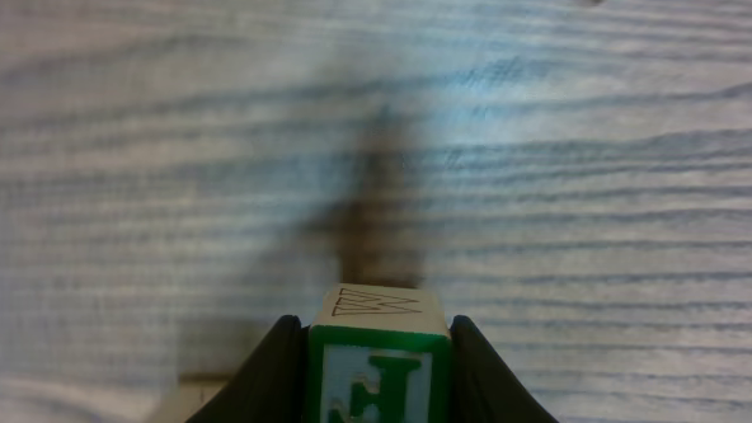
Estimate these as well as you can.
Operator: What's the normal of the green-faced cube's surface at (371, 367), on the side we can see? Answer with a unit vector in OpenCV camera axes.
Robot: (-0.05, 0.08, -1.00)
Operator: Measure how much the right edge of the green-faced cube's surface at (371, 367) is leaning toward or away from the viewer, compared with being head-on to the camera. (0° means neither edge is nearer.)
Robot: 4° toward the viewer
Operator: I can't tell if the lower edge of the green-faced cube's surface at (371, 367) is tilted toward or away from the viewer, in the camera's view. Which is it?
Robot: Away from the viewer
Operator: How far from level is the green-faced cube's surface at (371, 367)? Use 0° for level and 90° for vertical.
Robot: 4°
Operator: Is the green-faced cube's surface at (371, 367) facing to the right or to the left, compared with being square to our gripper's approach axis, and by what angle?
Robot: 5° to the left
